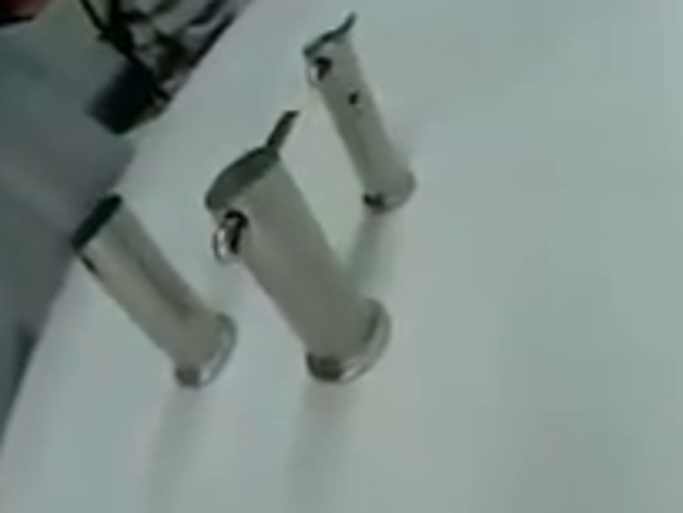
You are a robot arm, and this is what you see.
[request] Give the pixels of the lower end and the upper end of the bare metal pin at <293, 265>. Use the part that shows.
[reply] <367, 369> and <226, 159>
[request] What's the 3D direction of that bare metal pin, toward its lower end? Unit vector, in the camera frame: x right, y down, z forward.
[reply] x=0.44, y=0.67, z=0.60
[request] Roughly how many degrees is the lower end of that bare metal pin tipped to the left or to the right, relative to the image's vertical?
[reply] 34° right
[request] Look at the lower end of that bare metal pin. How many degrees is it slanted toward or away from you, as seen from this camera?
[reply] 36° away
